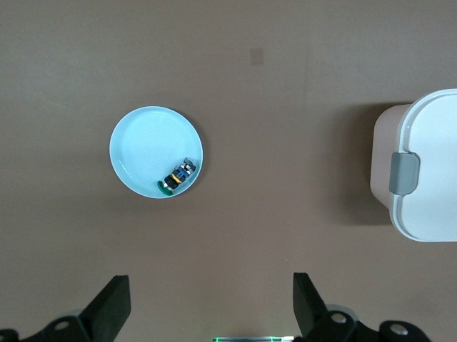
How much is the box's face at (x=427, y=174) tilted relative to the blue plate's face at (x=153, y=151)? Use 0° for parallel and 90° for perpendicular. 2 deg
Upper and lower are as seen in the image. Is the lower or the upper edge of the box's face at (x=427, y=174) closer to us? The upper edge
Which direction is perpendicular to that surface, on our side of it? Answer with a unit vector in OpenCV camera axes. x=-0.03, y=0.21, z=-0.98
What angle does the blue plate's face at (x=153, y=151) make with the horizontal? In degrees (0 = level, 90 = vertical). 1 deg
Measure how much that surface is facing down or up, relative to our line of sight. 10 deg down
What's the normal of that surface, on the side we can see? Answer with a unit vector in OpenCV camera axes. x=-0.03, y=0.24, z=-0.97
